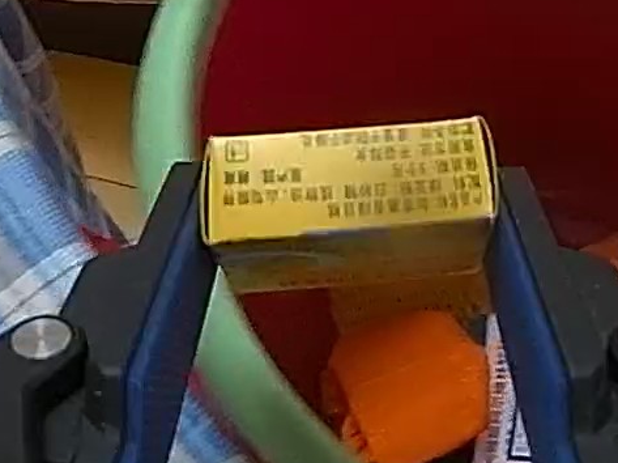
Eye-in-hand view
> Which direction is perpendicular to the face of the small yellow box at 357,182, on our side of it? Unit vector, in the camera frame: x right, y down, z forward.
(-0.06, -0.35, -0.93)
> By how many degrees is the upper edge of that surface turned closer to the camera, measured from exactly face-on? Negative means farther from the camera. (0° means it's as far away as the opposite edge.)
-24
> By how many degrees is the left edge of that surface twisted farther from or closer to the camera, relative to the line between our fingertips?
1° farther from the camera
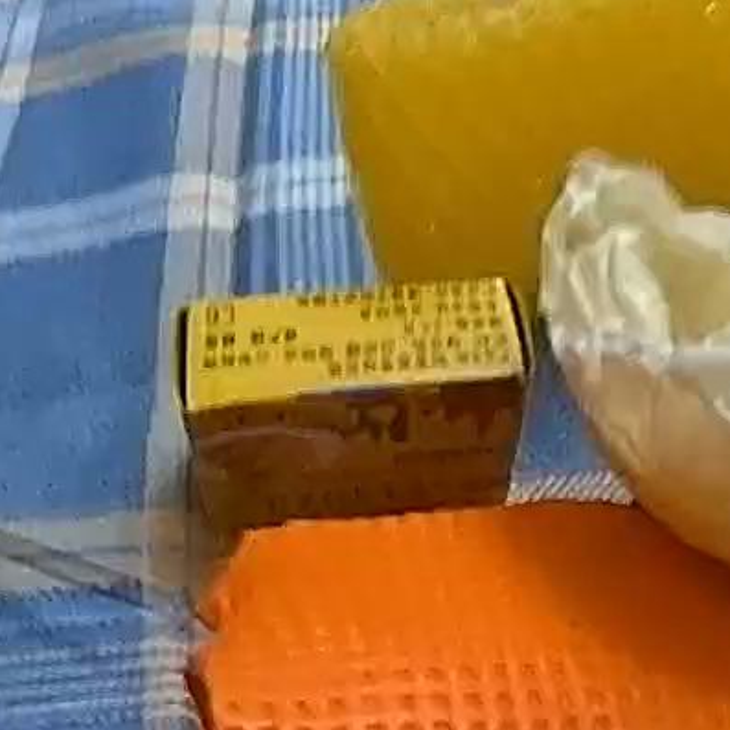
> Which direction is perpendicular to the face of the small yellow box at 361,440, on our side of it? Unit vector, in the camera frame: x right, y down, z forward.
(0.07, 0.71, -0.70)
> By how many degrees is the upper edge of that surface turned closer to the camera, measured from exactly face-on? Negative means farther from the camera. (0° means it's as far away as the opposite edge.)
49
